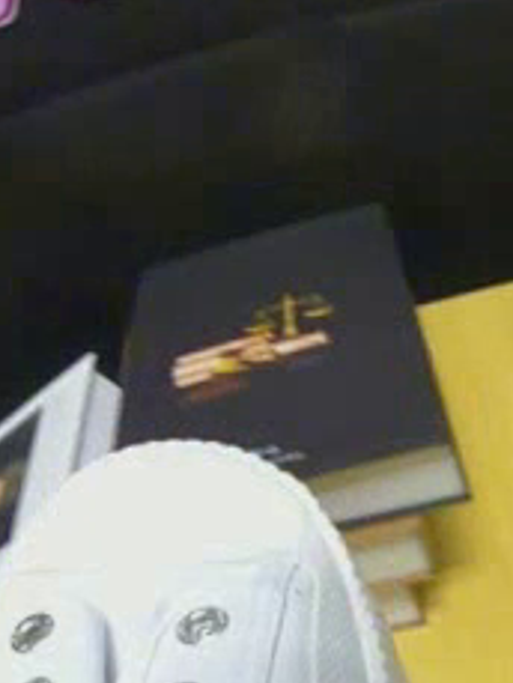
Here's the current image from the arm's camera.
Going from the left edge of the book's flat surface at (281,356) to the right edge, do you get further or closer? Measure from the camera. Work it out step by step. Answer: Normal (right, down, forward): [-0.35, -0.80, -0.49]
Result: Closer
